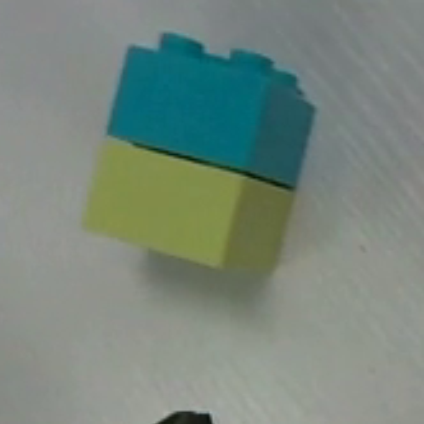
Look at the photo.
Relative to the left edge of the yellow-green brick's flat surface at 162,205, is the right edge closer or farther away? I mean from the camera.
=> closer
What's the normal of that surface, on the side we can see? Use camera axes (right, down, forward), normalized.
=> (-0.39, -0.06, -0.92)
